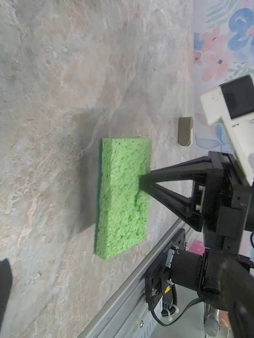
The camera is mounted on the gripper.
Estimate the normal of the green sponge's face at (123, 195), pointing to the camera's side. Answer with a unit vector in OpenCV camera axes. (0.75, 0.16, -0.65)
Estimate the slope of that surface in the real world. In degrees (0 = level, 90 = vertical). 11°
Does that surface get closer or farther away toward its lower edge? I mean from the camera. farther away
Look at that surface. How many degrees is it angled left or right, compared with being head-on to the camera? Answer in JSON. {"direction": "right", "degrees": 49}
